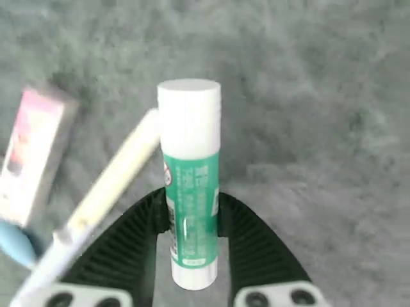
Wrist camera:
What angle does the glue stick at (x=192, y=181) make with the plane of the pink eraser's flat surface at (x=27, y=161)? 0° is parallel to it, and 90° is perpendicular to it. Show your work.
Ends: upper (x=187, y=79); lower (x=196, y=290)
Axis, lower to upper (right, down, forward): [-0.02, -0.90, -0.43]
Other normal: [-0.02, 0.33, -0.94]
Result: 6°
